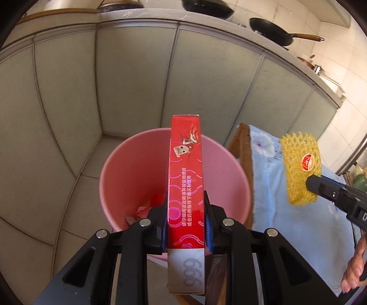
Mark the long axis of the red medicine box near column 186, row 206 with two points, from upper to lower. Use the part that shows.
column 186, row 114 and column 186, row 295
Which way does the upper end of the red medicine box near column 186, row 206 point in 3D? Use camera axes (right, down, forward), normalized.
[0.01, -0.87, 0.49]
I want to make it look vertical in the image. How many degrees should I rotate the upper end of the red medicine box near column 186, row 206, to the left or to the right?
0 degrees
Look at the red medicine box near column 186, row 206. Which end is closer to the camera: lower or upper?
Lower
